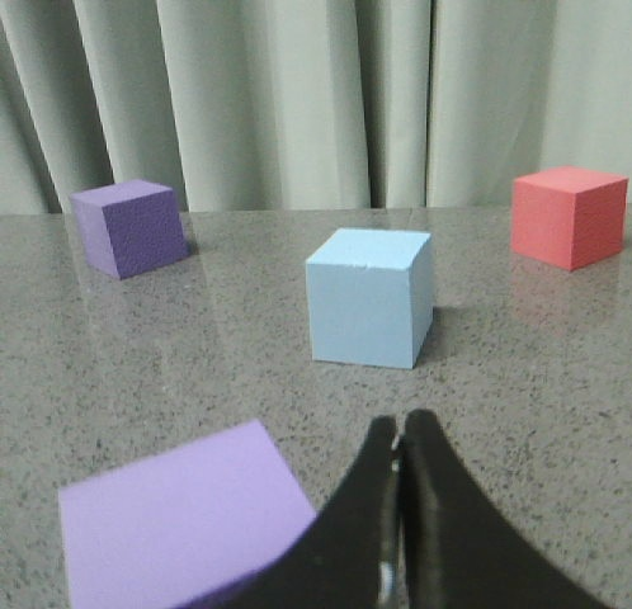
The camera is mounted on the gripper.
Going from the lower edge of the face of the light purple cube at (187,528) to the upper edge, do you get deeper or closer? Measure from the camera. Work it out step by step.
Normal (right, down, forward): (-0.10, -0.90, -0.42)
Result: deeper

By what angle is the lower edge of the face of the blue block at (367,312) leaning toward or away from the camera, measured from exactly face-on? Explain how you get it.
Normal (right, down, forward): (-0.34, 0.42, -0.84)
Result: away from the camera by 27°

